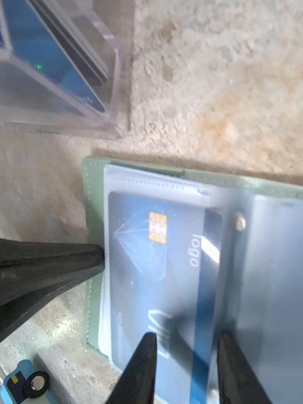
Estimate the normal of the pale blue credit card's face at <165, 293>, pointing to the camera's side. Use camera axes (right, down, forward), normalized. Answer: (-0.58, 0.15, -0.80)
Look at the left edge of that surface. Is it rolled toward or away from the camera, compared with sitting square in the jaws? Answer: away from the camera
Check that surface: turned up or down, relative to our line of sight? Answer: down
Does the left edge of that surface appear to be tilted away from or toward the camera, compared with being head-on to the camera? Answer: away from the camera
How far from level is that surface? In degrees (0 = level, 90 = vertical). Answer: 1 degree
